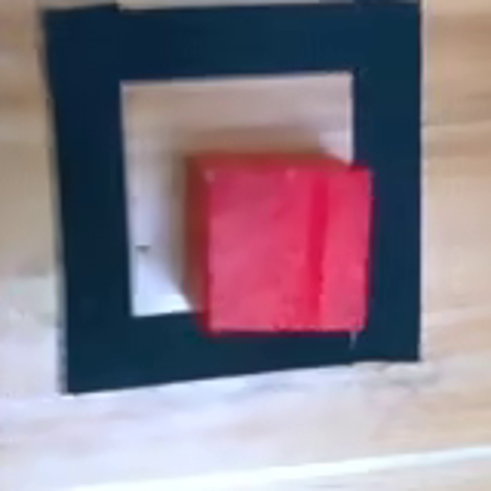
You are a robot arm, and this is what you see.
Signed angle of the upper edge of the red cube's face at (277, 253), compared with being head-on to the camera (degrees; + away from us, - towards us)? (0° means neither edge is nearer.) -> -13
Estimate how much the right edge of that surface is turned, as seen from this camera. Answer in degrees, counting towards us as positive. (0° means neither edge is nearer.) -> -14
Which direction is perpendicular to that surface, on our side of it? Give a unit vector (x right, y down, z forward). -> [0.21, 0.21, -0.95]
